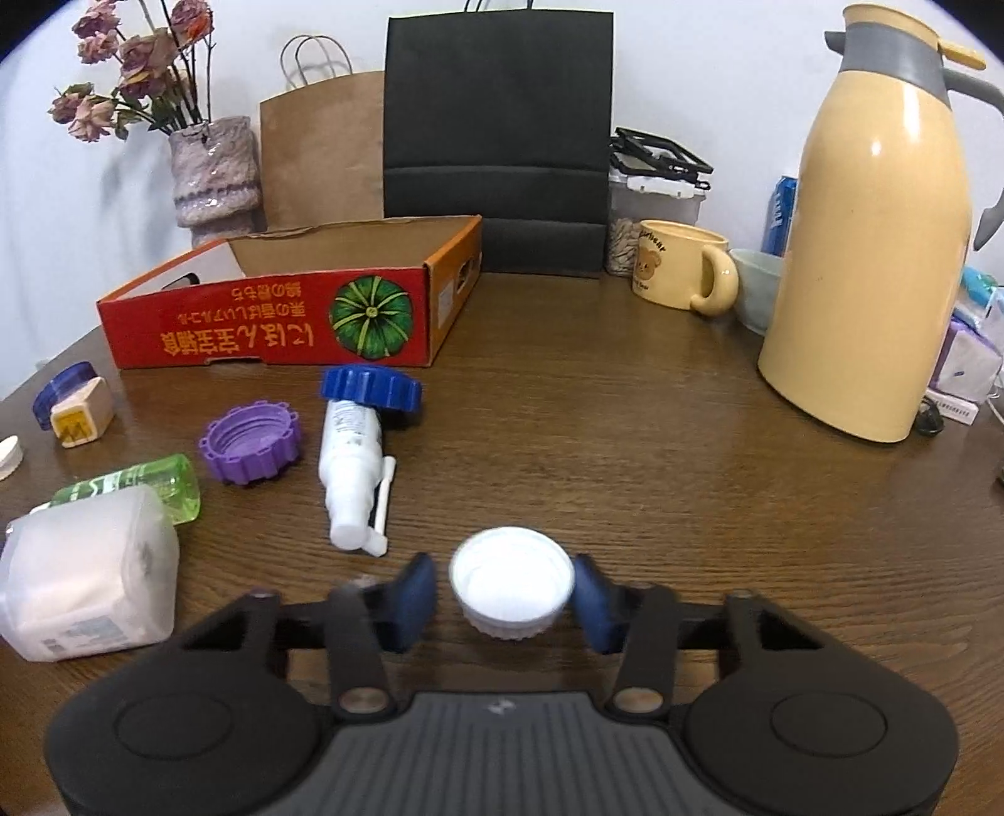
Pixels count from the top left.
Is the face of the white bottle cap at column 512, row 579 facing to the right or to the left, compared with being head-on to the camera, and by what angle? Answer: 7° left
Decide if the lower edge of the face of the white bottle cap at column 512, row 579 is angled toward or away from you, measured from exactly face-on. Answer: toward
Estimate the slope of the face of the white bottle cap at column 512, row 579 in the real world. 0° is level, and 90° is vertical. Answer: 11°
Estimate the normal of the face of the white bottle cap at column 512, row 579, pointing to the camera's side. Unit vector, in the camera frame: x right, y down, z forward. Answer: (-0.12, -0.76, -0.64)
